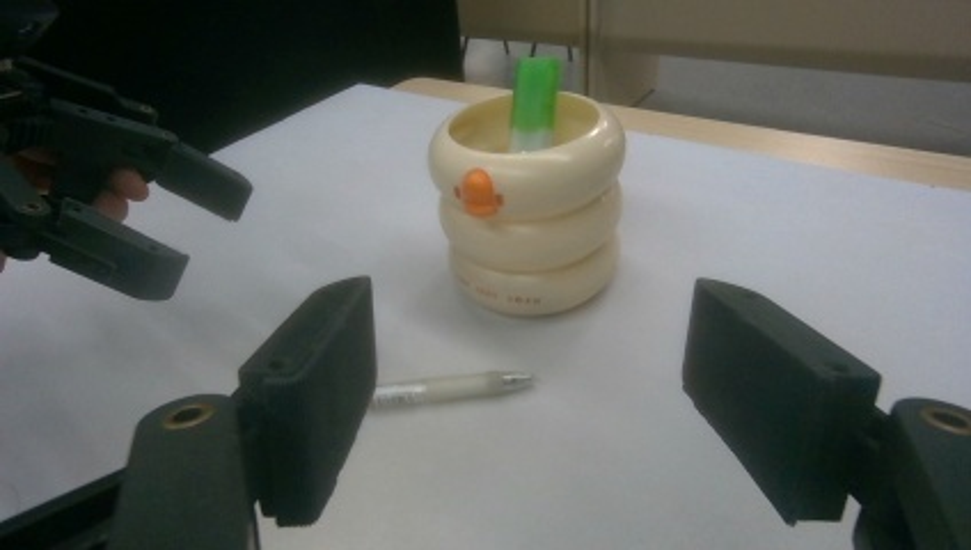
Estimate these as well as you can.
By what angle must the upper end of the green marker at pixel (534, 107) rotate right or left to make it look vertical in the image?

Turn it 8° left

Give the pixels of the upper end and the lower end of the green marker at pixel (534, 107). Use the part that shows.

(541, 56) and (528, 154)

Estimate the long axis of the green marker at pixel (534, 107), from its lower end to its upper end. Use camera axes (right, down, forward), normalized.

[0.13, -0.99, -0.07]

